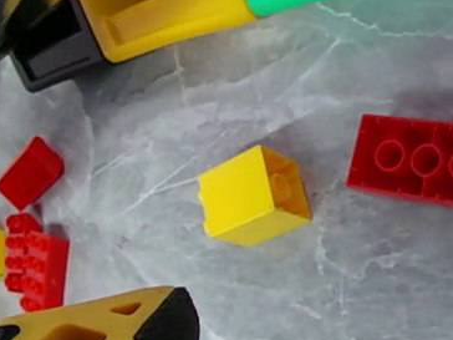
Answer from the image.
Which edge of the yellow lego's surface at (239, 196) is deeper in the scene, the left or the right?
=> left
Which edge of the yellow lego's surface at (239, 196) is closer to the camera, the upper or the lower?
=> lower
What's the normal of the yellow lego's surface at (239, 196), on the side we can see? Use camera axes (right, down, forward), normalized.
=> [-0.63, -0.23, -0.74]
